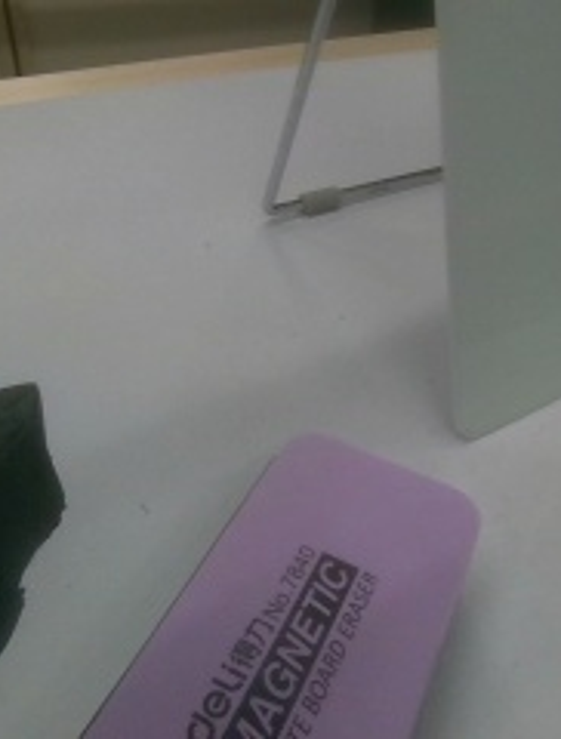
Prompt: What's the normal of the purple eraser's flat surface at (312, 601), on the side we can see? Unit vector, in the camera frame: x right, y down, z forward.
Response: x=0.08, y=-0.76, z=-0.65

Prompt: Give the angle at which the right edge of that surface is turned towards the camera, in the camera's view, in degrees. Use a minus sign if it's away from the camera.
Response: -7

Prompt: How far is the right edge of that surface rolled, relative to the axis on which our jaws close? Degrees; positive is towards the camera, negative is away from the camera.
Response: -4

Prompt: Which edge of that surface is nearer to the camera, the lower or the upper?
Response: Lower.

